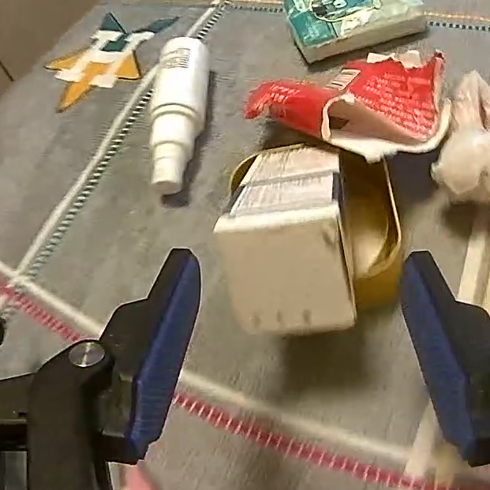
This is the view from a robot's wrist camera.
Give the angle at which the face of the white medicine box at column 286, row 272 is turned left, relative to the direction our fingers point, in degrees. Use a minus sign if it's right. 7
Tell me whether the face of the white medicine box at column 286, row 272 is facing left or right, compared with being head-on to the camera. left
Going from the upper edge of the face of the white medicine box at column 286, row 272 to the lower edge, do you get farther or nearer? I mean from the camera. farther
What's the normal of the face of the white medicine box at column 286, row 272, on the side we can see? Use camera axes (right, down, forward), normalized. (-0.23, 0.38, -0.89)
